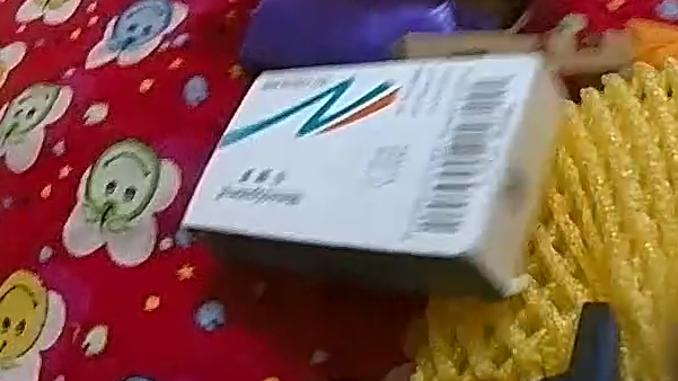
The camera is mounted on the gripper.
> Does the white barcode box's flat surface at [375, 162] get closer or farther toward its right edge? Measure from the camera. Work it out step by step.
Normal (right, down, forward): (-0.48, -0.53, -0.70)
Result: closer
